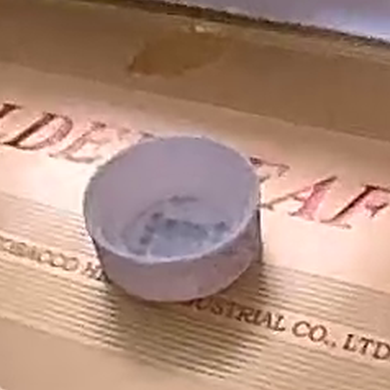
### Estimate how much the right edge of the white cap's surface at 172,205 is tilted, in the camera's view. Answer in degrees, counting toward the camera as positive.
14

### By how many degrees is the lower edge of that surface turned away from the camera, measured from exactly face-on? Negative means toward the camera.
-30

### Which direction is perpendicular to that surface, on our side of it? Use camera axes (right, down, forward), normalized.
[-0.19, -0.50, -0.85]

